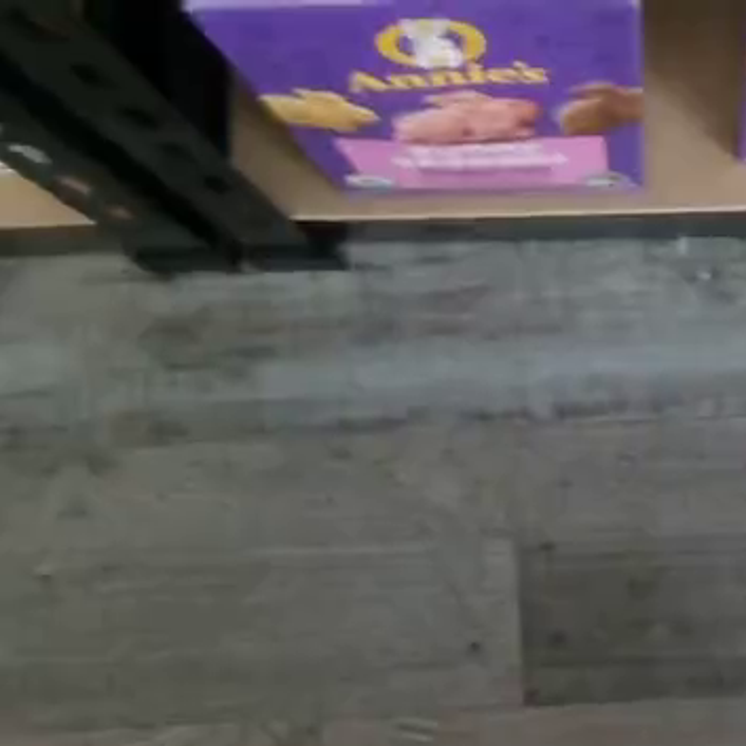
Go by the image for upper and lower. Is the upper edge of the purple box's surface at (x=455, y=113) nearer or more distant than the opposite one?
nearer
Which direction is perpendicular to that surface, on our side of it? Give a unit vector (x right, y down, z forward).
x=0.02, y=0.99, z=-0.17
